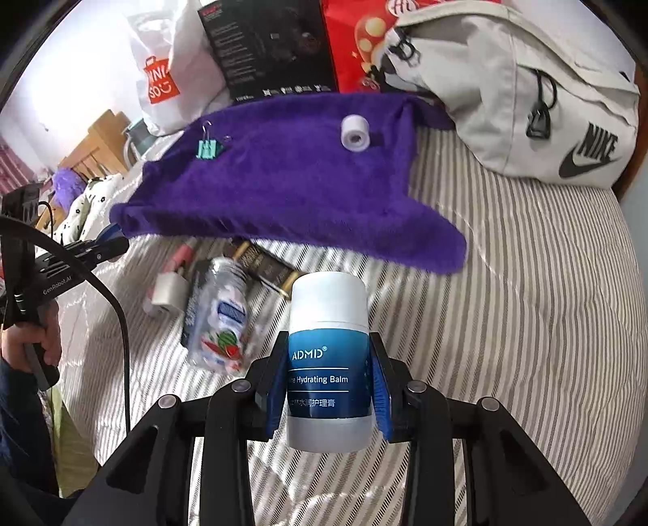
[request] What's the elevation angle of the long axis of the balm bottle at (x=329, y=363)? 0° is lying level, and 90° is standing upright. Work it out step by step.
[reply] Ends: upper (x=329, y=272); lower (x=328, y=452)
Axis, lower to upper (right, down, forward): (0.01, -0.88, 0.48)
Up: (-0.18, -0.49, -0.85)
Result: 1°
